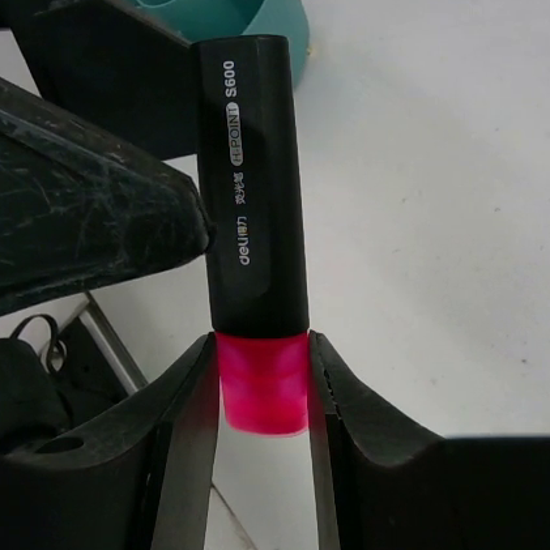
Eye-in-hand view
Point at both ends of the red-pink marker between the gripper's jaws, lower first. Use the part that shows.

(267, 436) and (239, 37)

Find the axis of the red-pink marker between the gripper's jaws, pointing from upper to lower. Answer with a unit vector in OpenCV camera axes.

[0.06, 0.96, 0.28]

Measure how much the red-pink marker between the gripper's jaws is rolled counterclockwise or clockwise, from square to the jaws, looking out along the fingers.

Counterclockwise by 3°.

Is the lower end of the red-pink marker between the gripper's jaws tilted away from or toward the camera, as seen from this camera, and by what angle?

Away from the camera by 15°.

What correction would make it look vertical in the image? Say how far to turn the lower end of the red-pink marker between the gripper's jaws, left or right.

Turn it left by 4°.

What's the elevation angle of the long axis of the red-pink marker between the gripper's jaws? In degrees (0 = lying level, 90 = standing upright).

32°.

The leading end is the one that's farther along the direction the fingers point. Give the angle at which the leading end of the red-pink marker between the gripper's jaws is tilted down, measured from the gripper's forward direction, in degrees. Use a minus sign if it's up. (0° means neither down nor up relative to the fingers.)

-57

